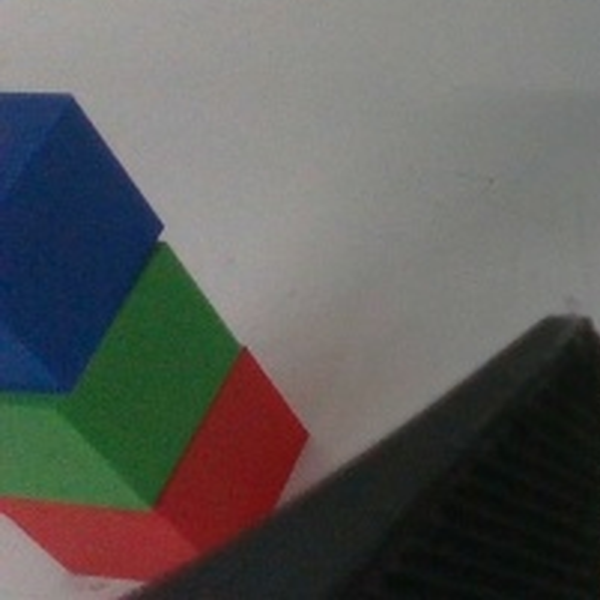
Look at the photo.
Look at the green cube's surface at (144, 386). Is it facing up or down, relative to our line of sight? Down
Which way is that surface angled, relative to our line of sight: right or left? Right
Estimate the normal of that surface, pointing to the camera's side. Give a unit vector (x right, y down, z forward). (0.85, 0.10, -0.52)
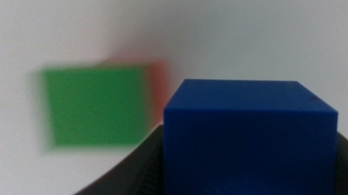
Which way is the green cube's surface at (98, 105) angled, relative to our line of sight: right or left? Left
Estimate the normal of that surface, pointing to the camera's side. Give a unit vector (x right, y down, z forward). (-0.12, 0.20, -0.97)
